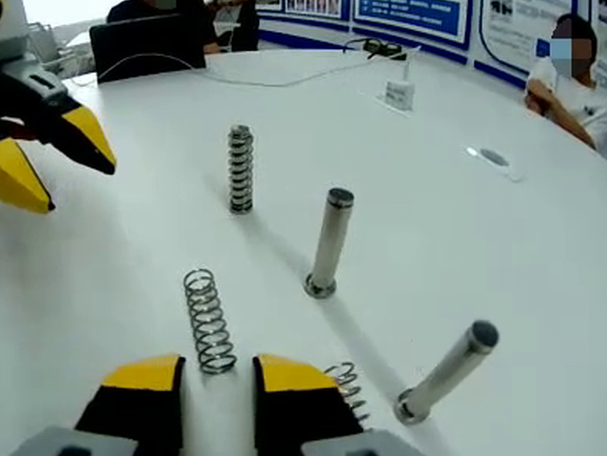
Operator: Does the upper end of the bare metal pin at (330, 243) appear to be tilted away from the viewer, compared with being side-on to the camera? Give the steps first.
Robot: Ends: upper (341, 188); lower (318, 298)
Axis, lower to upper (right, down, forward): (0.10, -0.77, -0.63)
Result: No.
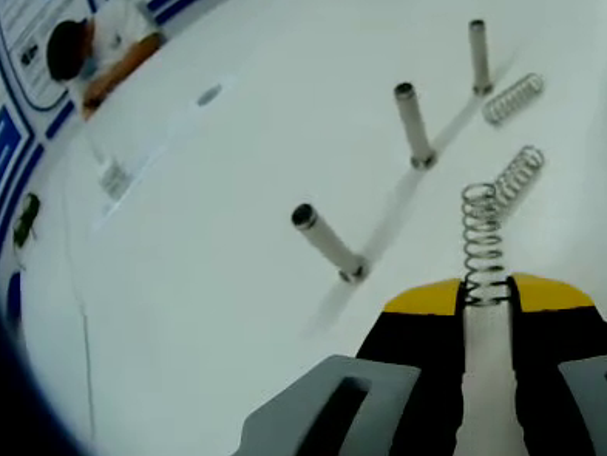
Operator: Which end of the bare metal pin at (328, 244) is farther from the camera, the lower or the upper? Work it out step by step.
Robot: Ends: upper (296, 208); lower (363, 277)
Axis, lower to upper (right, down, forward): (-0.48, -0.49, -0.73)
Result: The lower end.
